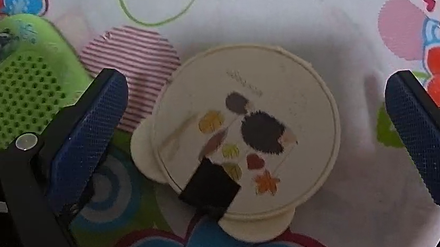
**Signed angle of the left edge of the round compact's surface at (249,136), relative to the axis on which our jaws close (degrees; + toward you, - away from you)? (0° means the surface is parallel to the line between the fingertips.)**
2

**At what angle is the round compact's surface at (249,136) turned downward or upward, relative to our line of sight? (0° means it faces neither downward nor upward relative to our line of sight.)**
12° up

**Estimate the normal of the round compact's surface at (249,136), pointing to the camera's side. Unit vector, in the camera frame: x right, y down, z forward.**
x=-0.06, y=-0.25, z=-0.97

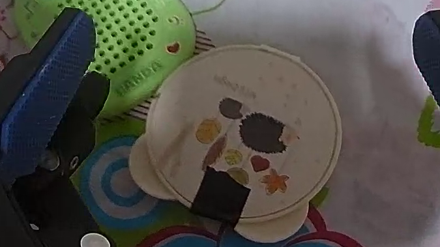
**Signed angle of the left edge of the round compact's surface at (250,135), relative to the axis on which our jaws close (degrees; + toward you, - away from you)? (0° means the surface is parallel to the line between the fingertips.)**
0

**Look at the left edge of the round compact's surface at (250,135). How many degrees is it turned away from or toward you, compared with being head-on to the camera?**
0°

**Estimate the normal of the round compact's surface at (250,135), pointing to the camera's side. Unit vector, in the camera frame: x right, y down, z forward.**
x=-0.06, y=-0.25, z=-0.97

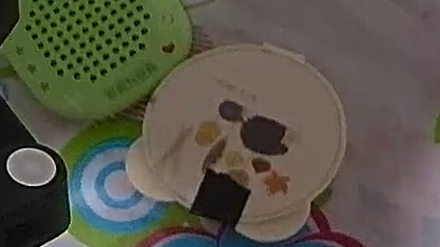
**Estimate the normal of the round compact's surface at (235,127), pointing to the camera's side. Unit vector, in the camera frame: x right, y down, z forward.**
x=-0.06, y=-0.17, z=-0.98

